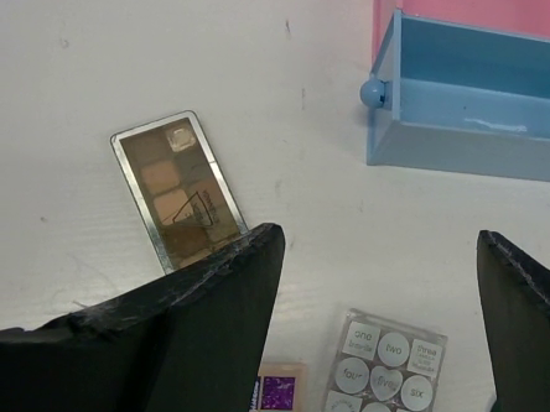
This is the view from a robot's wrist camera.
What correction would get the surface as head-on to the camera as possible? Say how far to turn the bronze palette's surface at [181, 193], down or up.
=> Turn it 17 degrees down
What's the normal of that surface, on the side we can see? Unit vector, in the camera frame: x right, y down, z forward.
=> [0.02, -0.26, -0.97]
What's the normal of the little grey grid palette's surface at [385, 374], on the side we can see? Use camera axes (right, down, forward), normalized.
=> [0.02, -0.25, -0.97]
